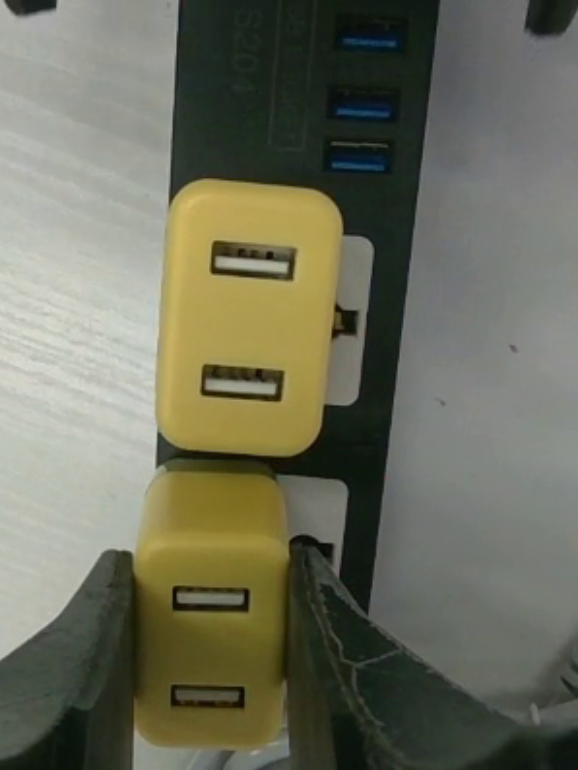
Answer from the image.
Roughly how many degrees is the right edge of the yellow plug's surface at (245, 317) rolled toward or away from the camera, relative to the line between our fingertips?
0°

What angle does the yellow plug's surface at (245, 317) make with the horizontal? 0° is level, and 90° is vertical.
5°

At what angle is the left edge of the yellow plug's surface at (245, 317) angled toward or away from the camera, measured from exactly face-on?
toward the camera by 2°

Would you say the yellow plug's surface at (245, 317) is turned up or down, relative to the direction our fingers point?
up

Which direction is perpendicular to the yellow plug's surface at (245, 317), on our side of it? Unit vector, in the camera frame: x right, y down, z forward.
[0.08, 0.14, -0.99]

